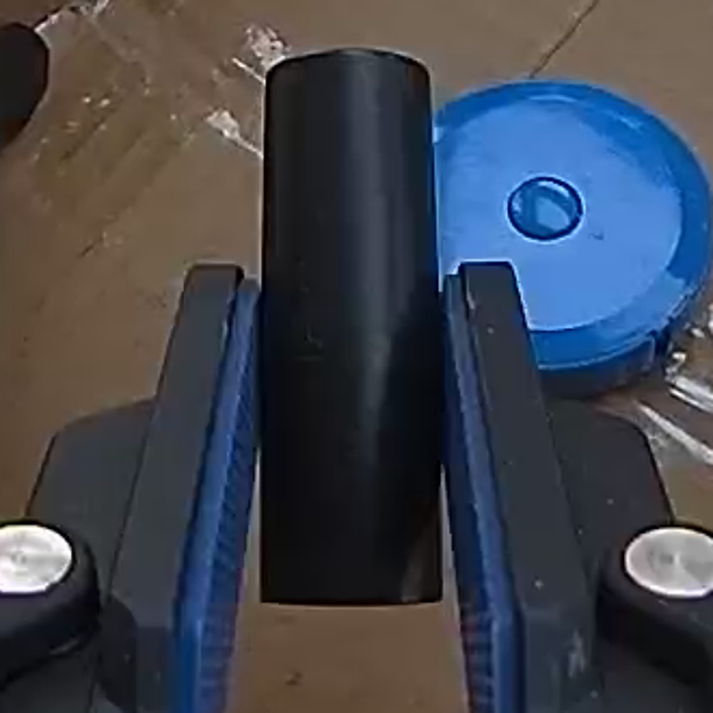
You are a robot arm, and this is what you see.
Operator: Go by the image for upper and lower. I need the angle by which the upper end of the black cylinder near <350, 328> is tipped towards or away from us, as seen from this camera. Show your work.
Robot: Ends: upper <353, 50>; lower <347, 604>
Axis, lower to upper (right, down, forward): x=0.01, y=-1.00, z=0.04
Result: 3° away from us
